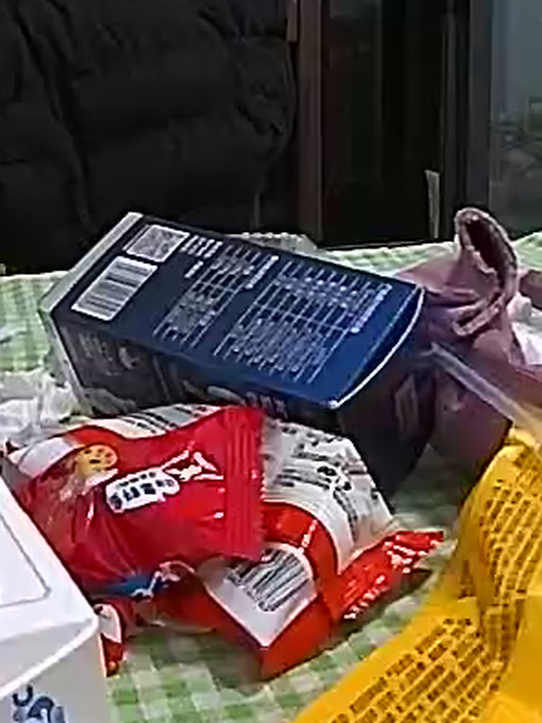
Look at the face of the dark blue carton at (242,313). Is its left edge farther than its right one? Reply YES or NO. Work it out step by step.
Normal (right, down, forward): [-0.21, -0.68, -0.70]
Result: YES
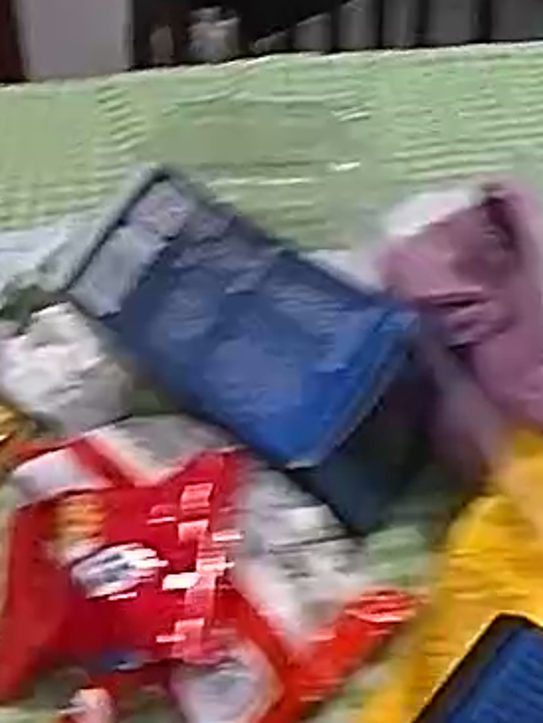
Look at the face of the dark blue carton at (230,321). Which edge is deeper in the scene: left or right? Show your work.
Normal (right, down, forward): [-0.35, -0.44, -0.82]
Result: left
